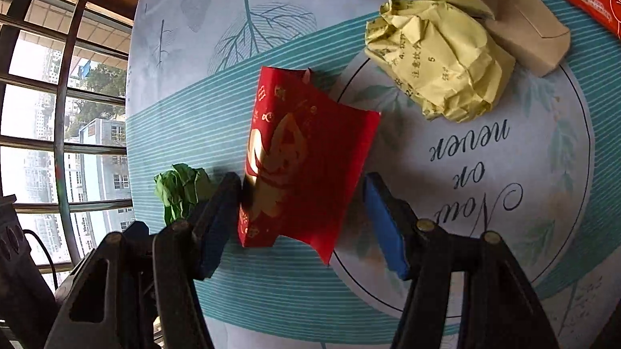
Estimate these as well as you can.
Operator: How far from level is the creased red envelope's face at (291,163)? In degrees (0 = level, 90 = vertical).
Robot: 57 degrees
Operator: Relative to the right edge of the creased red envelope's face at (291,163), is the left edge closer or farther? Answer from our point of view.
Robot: Closer
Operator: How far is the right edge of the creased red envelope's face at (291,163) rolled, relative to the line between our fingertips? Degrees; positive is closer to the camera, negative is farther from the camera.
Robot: -31
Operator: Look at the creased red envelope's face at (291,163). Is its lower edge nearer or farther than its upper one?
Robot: Farther
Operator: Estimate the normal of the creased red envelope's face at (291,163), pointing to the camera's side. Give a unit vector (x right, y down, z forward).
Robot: (0.54, 0.34, -0.77)
